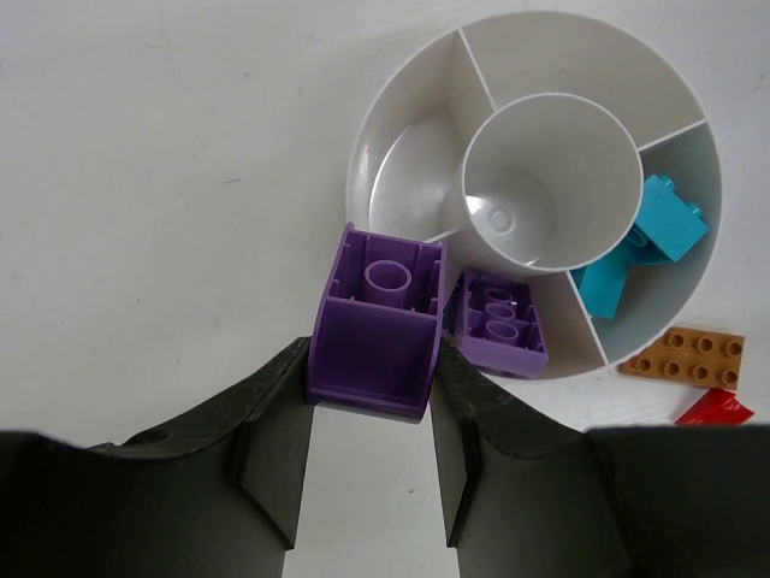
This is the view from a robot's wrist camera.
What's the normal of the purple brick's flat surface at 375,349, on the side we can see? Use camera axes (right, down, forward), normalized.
[-0.07, 0.30, -0.95]

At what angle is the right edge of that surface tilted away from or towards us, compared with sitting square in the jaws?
4° towards us

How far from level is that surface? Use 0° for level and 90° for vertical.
18°

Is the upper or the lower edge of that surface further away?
the lower edge

